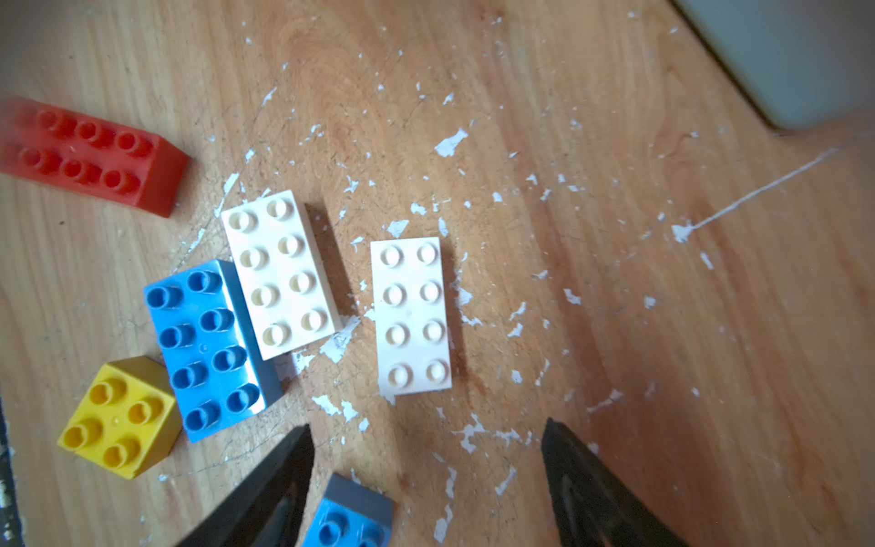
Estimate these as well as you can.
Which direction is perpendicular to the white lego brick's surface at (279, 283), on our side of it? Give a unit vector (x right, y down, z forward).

[0.15, -0.12, -0.98]

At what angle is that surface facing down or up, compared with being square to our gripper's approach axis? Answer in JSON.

{"direction": "up", "degrees": 34}

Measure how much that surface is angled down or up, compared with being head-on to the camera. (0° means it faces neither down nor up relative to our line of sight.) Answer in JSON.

{"direction": "up", "degrees": 5}

